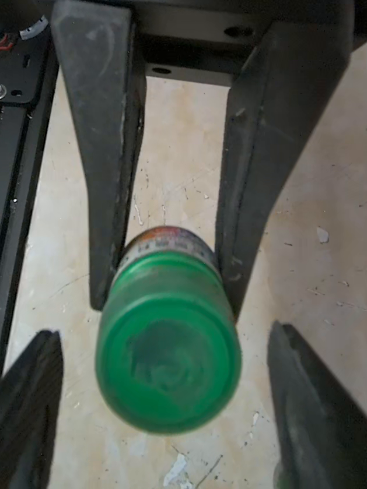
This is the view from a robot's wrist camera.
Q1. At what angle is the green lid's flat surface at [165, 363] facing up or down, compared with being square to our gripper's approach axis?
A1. Up by 22 degrees.

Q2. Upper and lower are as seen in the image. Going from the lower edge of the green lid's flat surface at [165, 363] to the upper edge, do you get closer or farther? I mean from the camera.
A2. Closer.

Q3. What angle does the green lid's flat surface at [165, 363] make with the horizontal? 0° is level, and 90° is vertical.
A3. 30 degrees.

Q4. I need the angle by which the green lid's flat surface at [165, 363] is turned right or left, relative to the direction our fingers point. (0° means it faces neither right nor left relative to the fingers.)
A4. Right by 1 degree.

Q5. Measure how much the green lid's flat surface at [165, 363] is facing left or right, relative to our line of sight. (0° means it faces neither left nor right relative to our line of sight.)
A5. Right by 1 degree.

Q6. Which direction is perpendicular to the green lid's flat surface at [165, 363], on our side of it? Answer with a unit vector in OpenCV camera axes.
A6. (0.06, 0.35, -0.93)

